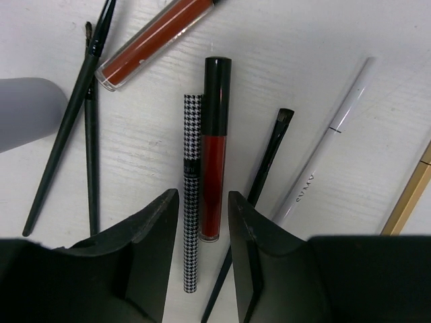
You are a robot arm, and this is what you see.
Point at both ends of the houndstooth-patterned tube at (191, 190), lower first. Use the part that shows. (190, 292) and (193, 94)
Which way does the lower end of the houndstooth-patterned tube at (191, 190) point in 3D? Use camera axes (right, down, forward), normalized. [-0.05, 0.93, 0.35]
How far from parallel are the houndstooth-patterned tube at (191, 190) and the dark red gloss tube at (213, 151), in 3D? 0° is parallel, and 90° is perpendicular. 1°
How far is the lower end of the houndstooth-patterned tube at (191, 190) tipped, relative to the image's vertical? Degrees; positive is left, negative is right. 1
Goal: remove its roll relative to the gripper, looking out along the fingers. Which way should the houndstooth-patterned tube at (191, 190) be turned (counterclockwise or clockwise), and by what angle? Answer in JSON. {"turn": "counterclockwise", "degrees": 3}
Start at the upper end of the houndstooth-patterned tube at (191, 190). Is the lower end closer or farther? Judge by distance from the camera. farther
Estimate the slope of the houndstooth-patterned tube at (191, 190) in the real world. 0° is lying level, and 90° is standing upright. 2°
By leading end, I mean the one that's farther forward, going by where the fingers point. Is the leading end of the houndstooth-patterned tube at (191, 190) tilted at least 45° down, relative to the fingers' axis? no
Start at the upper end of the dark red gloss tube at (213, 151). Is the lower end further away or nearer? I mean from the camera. further away
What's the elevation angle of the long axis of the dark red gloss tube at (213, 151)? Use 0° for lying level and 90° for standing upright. 2°
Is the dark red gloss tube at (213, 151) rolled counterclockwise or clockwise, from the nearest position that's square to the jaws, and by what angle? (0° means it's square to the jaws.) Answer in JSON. {"direction": "clockwise", "degrees": 3}
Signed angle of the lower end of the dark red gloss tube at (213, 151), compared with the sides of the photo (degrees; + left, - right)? 3
